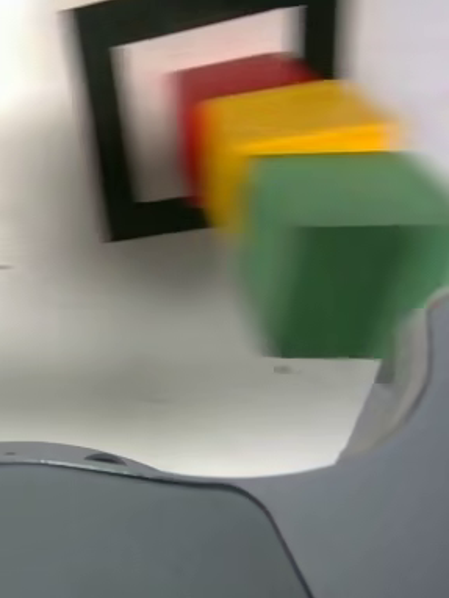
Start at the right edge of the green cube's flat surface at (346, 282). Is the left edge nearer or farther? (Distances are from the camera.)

nearer

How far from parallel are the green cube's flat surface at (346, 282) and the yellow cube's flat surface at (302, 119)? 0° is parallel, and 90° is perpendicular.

90°

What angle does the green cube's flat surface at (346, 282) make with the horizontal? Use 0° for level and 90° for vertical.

5°

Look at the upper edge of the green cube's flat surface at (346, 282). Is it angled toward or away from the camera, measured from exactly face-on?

toward the camera

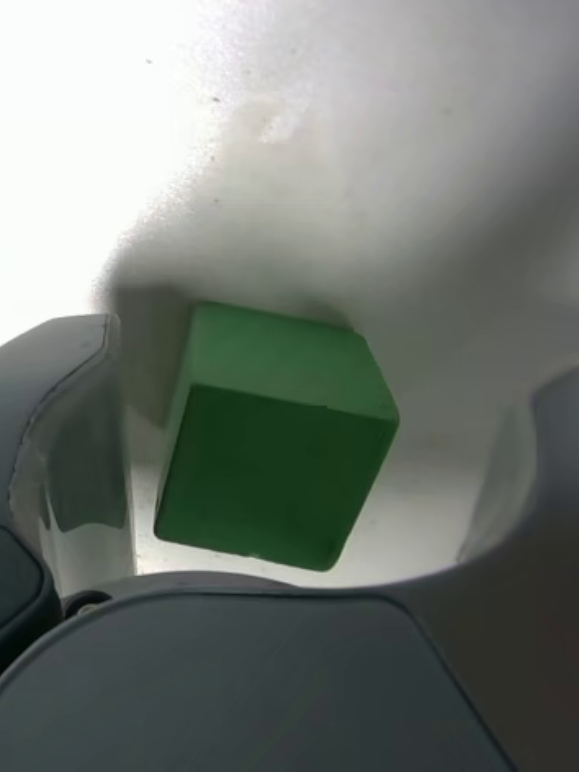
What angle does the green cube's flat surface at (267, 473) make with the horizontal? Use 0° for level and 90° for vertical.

1°

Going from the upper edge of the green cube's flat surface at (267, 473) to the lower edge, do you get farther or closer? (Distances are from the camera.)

farther

